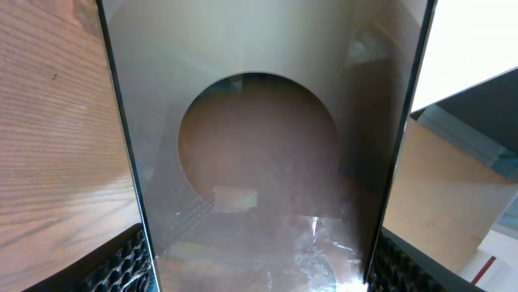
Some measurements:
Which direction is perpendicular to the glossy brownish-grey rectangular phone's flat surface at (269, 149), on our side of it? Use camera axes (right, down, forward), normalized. [-0.05, 0.37, -0.93]
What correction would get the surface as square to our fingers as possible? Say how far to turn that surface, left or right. Turn it right by 2°
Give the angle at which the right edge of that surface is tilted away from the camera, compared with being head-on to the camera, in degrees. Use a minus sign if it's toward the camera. -1
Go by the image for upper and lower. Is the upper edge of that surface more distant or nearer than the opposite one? Nearer
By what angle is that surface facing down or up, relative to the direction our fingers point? Up by 4°
